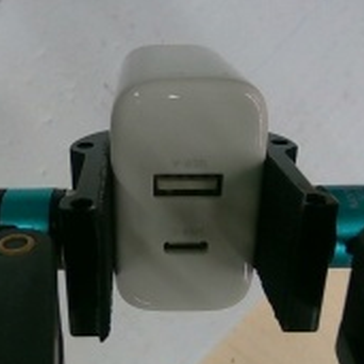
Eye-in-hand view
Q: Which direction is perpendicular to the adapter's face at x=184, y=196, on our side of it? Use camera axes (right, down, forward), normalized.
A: [0.11, 0.34, -0.93]
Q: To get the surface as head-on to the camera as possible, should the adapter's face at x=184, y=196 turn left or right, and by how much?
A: Turn it left by 7°.
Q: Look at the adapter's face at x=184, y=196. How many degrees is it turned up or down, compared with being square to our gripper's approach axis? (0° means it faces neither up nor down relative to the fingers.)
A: 0°.
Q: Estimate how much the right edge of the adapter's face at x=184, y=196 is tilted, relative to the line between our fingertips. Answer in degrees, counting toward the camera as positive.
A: -1
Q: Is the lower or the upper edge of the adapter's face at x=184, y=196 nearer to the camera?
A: Upper.
